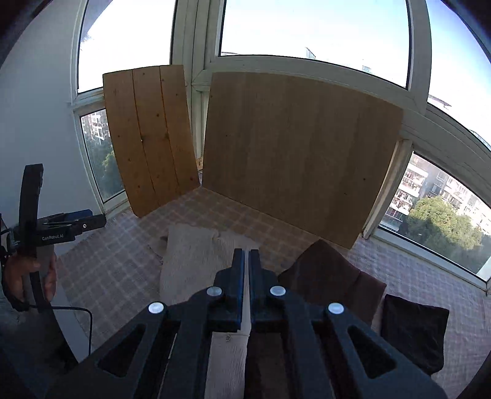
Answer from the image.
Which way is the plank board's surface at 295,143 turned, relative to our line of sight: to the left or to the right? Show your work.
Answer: Normal (right, down, forward): x=-0.52, y=0.44, z=-0.73
Result: To the left.
